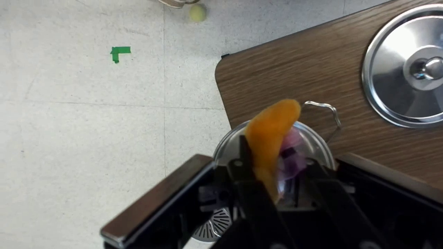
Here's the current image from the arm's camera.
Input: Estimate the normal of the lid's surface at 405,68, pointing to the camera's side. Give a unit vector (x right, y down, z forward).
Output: x=-0.10, y=0.15, z=-0.98
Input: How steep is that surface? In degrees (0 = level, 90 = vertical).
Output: 0°.
